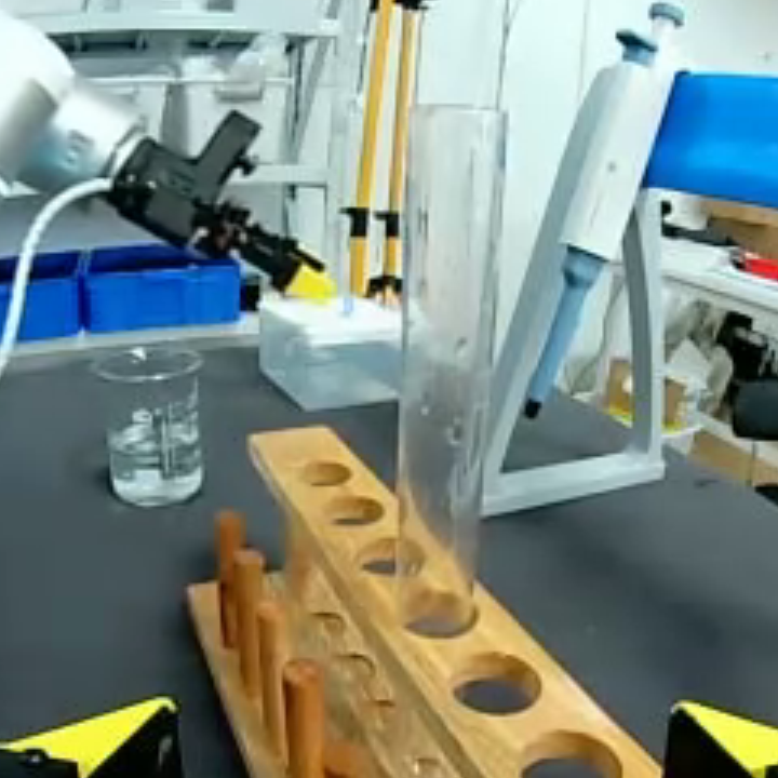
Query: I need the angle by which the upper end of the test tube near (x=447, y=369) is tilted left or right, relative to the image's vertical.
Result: Right by 2°
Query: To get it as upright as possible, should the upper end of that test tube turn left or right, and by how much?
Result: Turn it right by 2°
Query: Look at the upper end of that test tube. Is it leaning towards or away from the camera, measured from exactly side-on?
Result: Towards
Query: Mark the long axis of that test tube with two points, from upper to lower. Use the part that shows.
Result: (x=456, y=107) and (x=436, y=632)
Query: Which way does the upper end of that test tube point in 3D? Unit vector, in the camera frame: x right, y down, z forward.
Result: x=0.01, y=-0.95, z=-0.30
